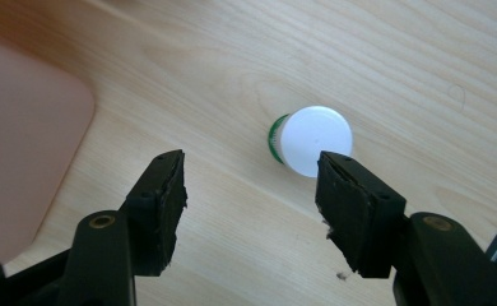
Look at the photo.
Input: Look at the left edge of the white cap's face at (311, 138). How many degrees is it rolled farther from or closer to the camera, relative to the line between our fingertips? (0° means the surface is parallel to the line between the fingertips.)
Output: farther from the camera by 1 degree
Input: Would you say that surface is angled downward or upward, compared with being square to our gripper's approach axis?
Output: upward
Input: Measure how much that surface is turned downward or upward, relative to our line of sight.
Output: downward by 2 degrees
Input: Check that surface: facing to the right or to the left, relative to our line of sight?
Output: to the right
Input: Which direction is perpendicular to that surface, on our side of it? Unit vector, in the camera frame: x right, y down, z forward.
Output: [0.08, 0.08, -0.99]
